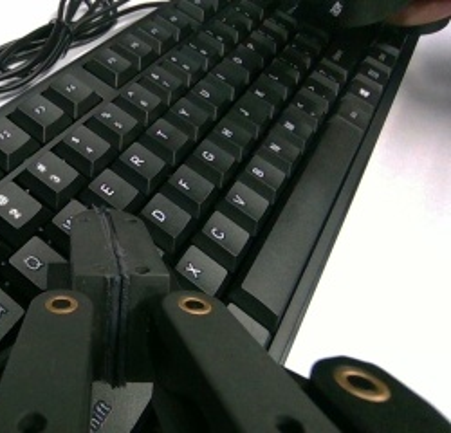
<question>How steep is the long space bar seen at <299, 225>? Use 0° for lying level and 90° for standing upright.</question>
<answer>0°</answer>
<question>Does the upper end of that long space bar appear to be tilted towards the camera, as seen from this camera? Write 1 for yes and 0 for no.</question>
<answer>0</answer>
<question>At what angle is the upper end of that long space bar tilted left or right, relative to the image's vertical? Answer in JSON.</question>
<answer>{"direction": "right", "degrees": 26}</answer>
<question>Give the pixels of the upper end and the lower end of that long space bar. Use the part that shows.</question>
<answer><351, 119> and <252, 320></answer>
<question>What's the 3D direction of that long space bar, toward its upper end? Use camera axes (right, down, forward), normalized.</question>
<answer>[0.37, -0.59, 0.72]</answer>
